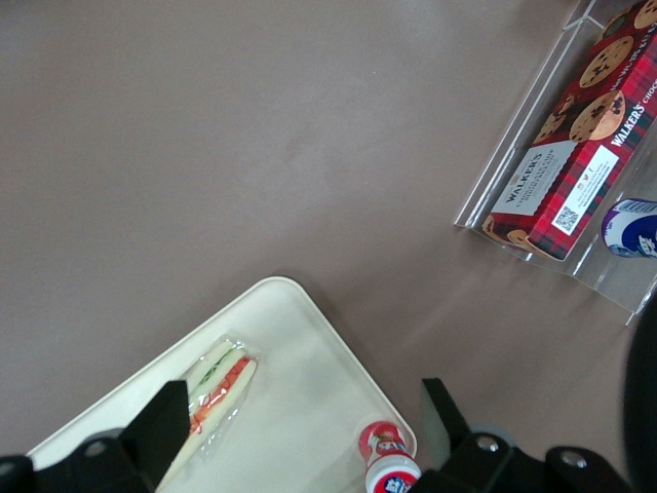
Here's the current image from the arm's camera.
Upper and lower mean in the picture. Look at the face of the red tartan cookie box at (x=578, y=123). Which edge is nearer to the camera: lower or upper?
Lower.
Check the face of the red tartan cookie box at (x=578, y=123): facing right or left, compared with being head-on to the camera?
Left.
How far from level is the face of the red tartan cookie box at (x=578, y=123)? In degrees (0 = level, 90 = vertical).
89°.
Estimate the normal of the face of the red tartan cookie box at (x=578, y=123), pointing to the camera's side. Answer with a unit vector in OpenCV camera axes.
[-0.85, -0.51, -0.10]
